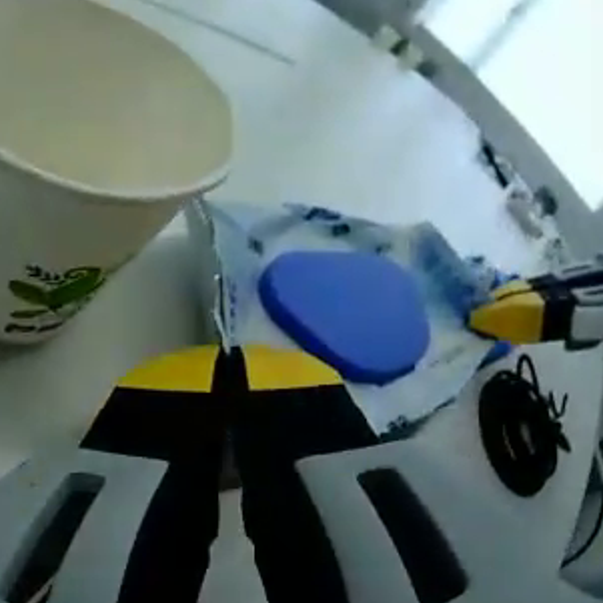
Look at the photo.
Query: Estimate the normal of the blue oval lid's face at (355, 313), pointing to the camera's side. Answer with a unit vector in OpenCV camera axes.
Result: [0.57, -0.54, -0.62]
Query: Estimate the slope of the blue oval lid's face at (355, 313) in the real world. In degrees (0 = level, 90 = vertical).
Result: 5 deg
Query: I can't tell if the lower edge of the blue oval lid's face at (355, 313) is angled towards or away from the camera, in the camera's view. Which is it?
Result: Towards the camera
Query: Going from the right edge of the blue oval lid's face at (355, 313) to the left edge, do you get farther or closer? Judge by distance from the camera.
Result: Closer
